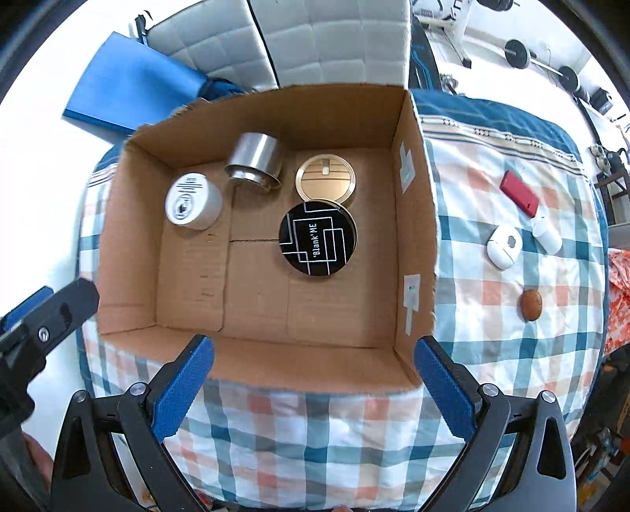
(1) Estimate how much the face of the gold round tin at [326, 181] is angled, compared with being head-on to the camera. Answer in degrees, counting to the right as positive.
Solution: -6
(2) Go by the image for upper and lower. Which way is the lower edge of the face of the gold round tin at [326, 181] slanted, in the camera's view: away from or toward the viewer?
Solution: toward the viewer
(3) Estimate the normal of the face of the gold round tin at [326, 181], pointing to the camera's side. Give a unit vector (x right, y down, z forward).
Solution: (-0.14, -0.12, -0.98)
